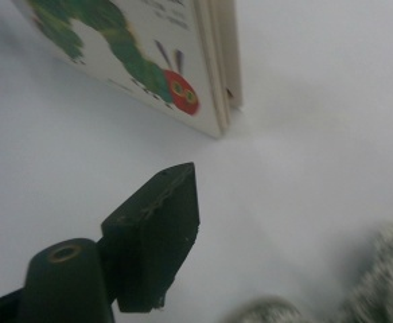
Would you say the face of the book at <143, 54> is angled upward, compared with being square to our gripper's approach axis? Nope.
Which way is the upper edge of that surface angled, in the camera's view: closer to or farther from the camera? Closer to the camera.
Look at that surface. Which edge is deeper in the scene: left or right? The left edge.
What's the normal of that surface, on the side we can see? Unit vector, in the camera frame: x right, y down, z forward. x=-0.59, y=0.73, z=-0.35
